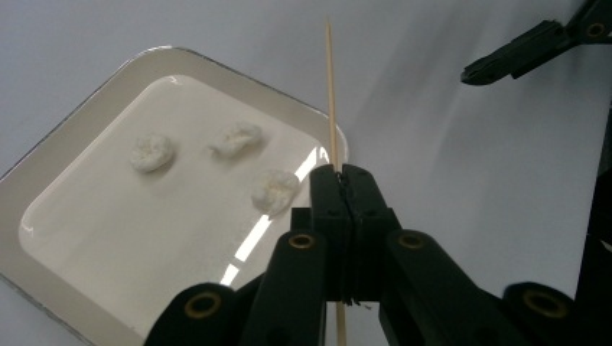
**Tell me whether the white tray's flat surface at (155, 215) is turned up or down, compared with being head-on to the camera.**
up

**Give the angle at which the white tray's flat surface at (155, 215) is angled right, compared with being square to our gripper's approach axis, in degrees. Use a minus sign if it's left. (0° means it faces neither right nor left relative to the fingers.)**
1

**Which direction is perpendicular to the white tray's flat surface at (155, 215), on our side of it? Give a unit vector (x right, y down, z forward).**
x=0.01, y=-0.40, z=-0.92

